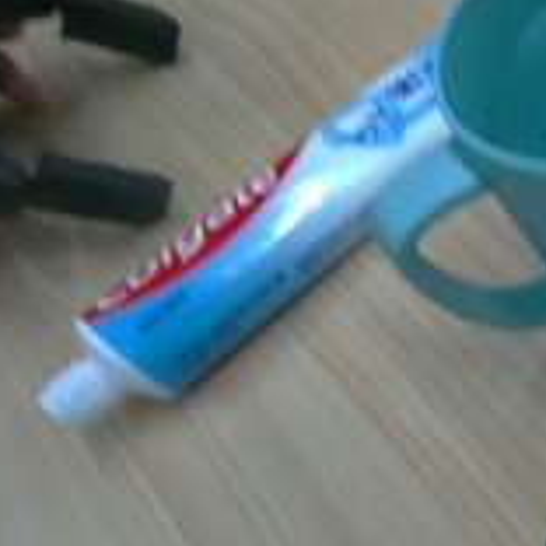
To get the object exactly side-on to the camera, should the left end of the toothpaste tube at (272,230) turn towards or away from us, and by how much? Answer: Turn it 7° away from us.
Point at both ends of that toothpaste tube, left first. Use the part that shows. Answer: (60,421) and (453,67)
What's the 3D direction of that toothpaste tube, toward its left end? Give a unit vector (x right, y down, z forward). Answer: x=-0.69, y=0.72, z=-0.08
